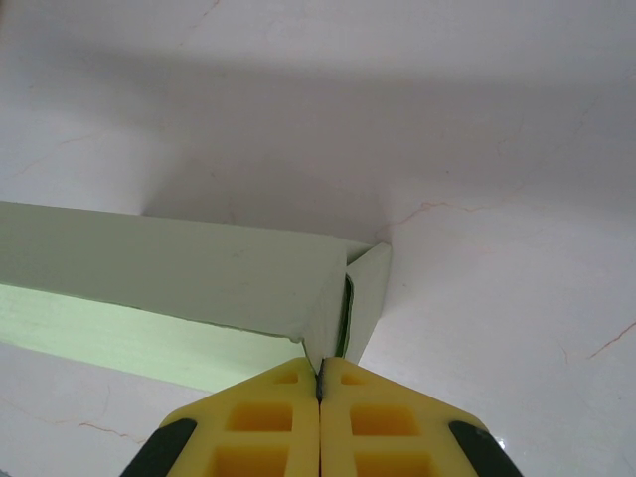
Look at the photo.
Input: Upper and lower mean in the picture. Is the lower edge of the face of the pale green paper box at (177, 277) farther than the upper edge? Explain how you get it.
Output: Normal (right, down, forward): x=-0.06, y=-0.86, z=-0.51
Result: no
